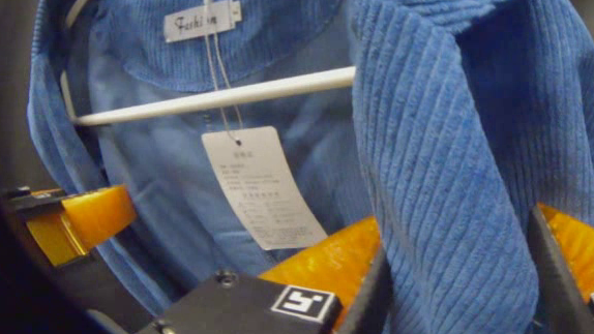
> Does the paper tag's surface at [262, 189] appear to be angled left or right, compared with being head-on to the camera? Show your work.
Normal (right, down, forward): (-0.25, 0.43, -0.87)
Result: Left
